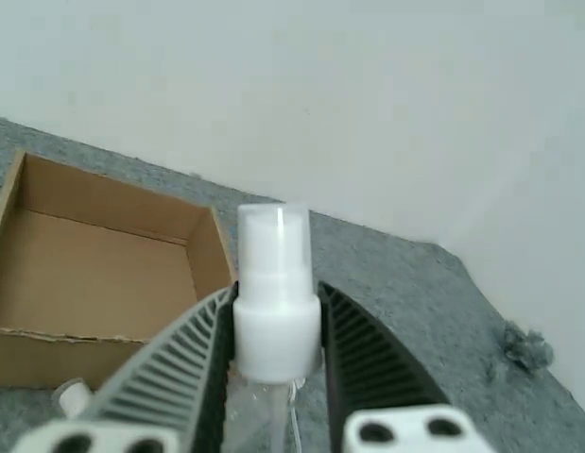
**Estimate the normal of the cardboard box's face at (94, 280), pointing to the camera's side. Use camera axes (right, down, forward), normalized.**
x=0.48, y=-0.74, z=-0.47

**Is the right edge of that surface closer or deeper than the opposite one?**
Deeper.

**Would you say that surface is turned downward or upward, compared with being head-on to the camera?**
Up.

